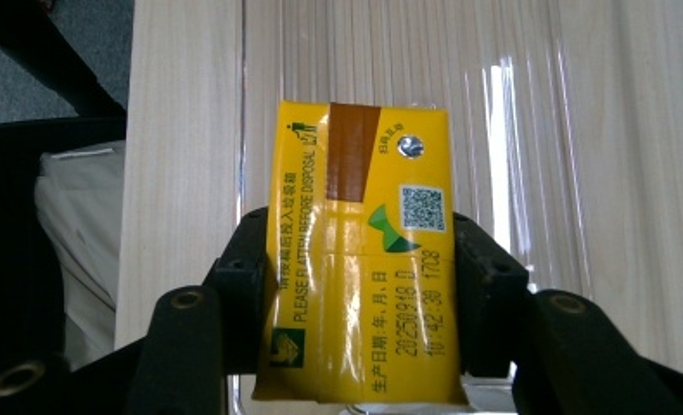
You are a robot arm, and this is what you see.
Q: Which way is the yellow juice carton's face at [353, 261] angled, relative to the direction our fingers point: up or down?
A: Up
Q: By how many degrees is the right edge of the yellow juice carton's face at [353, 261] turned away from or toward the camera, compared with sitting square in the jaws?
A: 2 degrees toward the camera
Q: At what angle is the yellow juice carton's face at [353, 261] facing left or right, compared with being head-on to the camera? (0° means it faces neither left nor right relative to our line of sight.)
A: 4 degrees right
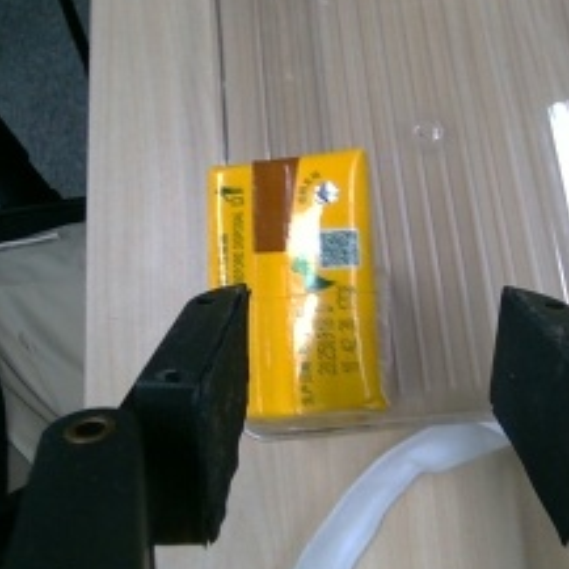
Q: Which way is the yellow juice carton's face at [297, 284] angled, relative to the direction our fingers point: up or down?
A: Up
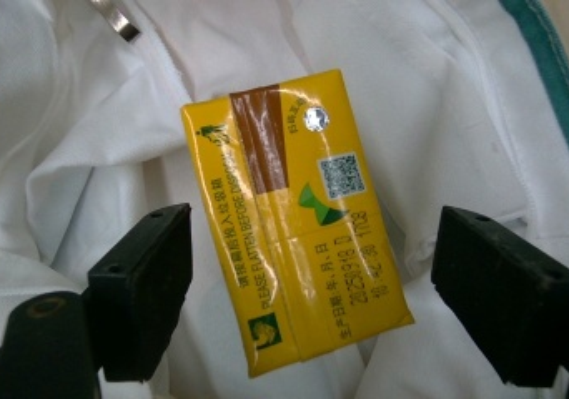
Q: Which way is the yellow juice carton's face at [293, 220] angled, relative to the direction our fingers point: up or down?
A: Up
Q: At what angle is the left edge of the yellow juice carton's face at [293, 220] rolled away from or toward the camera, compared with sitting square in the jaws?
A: 6 degrees toward the camera
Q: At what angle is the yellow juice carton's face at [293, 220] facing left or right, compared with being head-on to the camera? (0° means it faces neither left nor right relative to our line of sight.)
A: 9 degrees right
